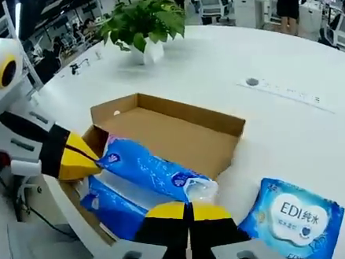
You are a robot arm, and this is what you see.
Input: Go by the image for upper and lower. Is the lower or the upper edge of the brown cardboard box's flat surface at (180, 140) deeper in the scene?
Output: Upper.
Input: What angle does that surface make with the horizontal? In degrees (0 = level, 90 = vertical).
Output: 29°.
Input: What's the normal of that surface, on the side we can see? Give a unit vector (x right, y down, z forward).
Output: [0.04, -0.90, -0.43]
